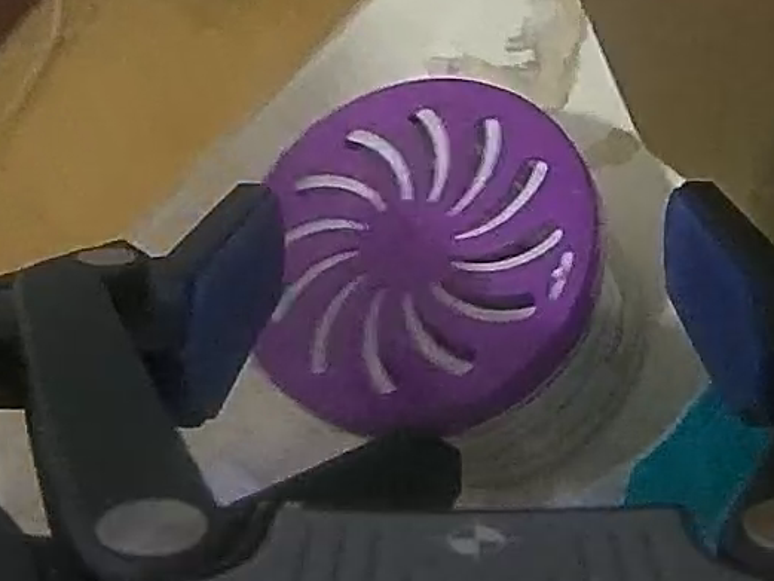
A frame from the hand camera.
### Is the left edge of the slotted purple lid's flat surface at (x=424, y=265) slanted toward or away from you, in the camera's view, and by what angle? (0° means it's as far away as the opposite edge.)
away by 19°

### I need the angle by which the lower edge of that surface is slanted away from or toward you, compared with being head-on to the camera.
toward by 20°

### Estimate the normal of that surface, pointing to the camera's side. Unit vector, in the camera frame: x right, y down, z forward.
[-0.33, -0.31, -0.89]

